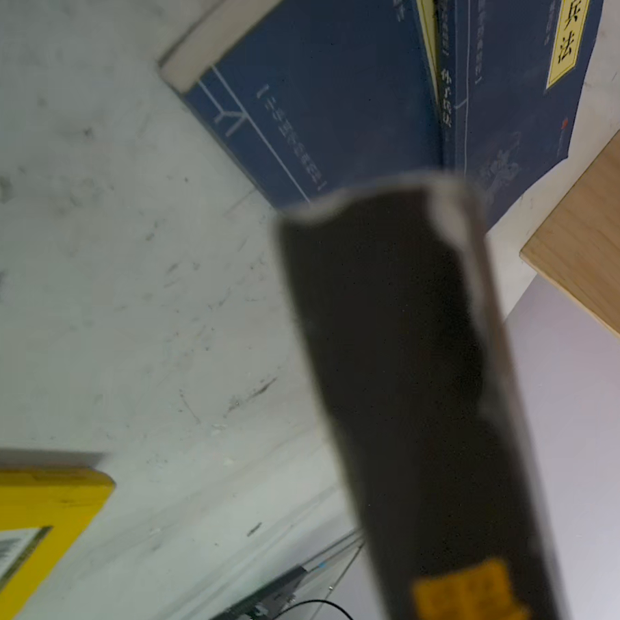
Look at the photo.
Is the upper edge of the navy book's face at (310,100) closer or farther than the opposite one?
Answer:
closer
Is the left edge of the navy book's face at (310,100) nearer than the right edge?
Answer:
yes
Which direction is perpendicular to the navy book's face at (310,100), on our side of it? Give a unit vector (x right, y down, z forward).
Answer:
x=0.66, y=0.57, z=-0.49
